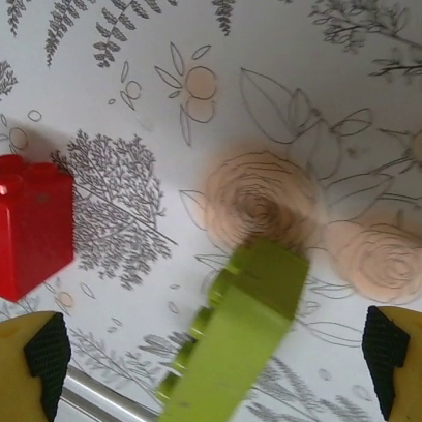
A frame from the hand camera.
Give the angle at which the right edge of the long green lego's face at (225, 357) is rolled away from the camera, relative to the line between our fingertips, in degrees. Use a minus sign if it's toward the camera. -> -22
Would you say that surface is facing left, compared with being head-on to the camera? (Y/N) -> Y
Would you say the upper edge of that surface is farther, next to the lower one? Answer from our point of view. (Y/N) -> N
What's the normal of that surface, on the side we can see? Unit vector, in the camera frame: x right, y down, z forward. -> [-0.37, 0.37, -0.85]
